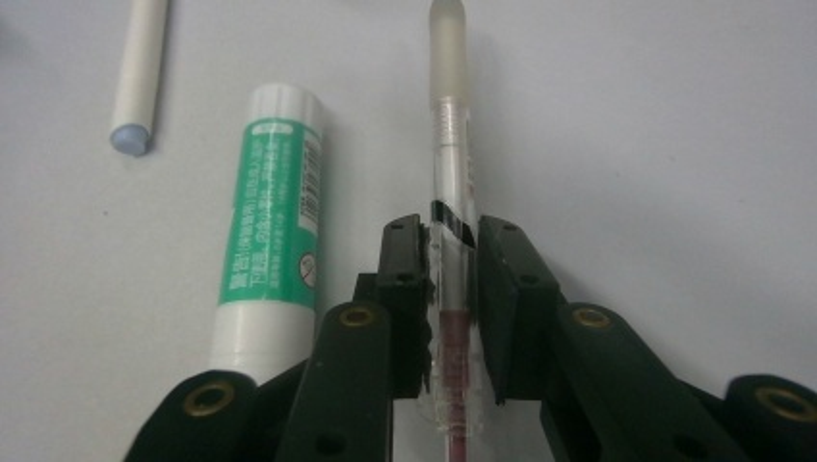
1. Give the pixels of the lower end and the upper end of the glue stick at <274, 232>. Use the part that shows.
<261, 382> and <288, 85>
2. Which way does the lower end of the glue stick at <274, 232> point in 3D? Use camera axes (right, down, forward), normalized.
x=0.05, y=0.91, z=-0.40
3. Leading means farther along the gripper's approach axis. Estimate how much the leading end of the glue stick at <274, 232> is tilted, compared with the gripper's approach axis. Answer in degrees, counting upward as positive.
48
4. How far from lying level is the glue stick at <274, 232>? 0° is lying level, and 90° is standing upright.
0 degrees
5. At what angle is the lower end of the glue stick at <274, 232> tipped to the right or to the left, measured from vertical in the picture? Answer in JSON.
{"direction": "left", "degrees": 5}
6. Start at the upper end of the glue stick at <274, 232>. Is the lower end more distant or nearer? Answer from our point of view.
nearer
